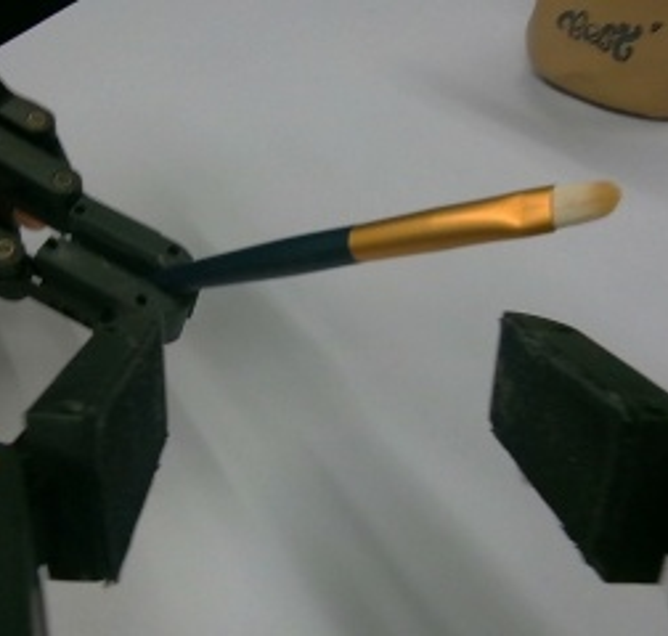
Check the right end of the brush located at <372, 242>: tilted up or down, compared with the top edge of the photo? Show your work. Ends: right <619, 194>; left <155, 284>
Result: up
